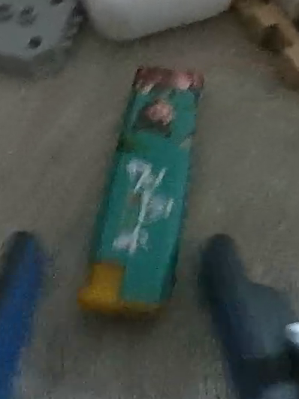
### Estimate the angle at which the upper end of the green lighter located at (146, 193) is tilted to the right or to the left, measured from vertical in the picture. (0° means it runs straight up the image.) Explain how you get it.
Ends: upper (169, 68); lower (120, 317)
Result: right by 11°

